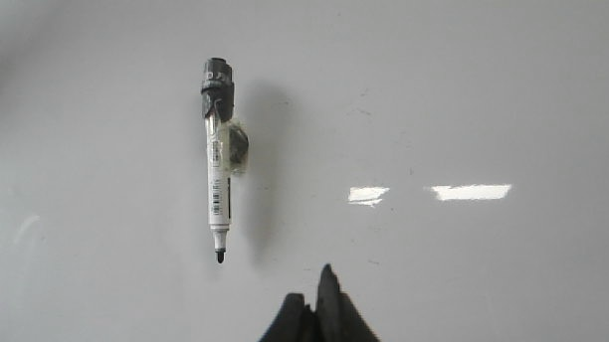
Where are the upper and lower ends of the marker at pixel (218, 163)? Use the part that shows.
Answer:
(216, 58) and (219, 262)
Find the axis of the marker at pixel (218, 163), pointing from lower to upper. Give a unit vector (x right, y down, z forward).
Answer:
[0.00, -1.00, 0.06]
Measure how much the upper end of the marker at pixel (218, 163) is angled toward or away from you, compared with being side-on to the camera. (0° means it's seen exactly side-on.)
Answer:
5 deg away from me
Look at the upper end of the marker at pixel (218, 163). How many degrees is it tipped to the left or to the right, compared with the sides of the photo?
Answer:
1 deg to the left
